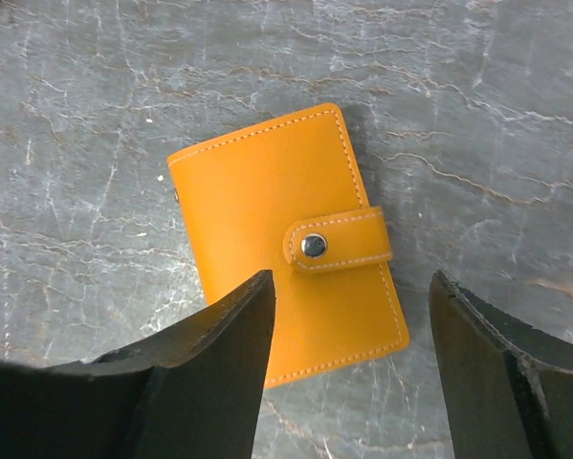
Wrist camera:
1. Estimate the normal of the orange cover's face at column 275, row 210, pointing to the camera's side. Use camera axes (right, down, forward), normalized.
[-0.24, 0.04, -0.97]
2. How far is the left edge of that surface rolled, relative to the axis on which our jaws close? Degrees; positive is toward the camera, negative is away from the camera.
-5
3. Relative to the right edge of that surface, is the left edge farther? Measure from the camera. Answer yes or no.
yes
